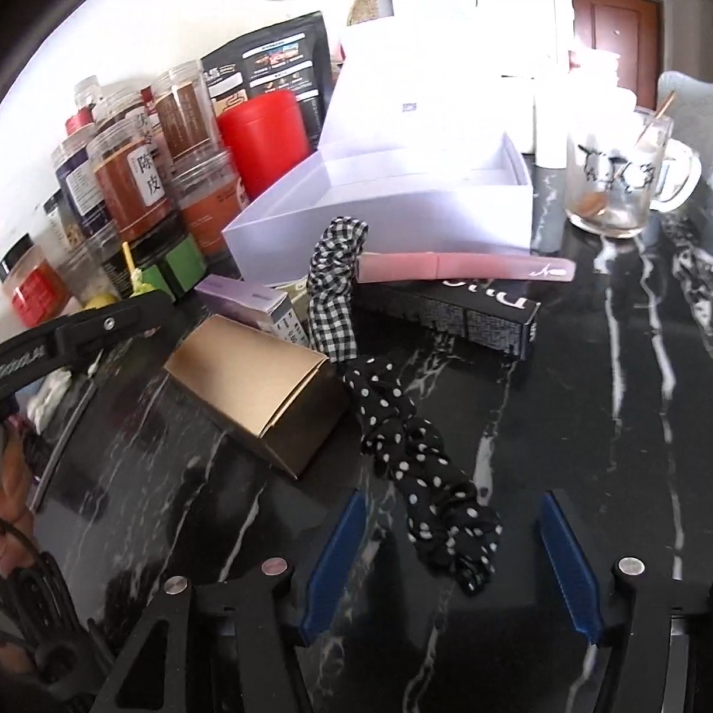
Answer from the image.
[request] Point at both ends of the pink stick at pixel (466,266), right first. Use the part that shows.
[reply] (575,271) and (357,269)
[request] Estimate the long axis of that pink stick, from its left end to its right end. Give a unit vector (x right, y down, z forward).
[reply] [0.99, -0.11, 0.12]
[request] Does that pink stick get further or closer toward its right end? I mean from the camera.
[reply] Further.
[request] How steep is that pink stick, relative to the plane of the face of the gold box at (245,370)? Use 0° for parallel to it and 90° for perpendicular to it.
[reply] 17 degrees.
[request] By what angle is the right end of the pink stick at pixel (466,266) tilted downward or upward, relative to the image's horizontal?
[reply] Downward by 1 degree.
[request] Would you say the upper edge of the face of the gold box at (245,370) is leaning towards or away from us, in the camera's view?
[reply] Away from us.
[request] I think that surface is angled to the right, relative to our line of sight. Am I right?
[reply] No.
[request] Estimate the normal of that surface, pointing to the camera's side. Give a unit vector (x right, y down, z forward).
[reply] [-0.29, -0.67, -0.69]
